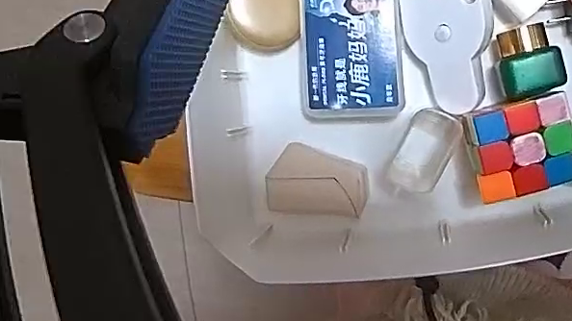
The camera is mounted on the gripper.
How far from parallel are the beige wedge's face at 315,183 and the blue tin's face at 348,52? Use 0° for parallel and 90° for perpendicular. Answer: 2°.
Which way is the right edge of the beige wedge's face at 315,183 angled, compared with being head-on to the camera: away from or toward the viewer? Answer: Toward the viewer.
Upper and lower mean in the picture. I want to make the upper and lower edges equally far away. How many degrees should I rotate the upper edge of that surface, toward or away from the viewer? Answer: Turn it away from the viewer by 10°.
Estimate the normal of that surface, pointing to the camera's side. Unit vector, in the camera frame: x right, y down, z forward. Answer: (-0.19, 0.12, -0.97)
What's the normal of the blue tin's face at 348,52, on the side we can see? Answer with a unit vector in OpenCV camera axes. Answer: (-0.22, 0.15, -0.96)
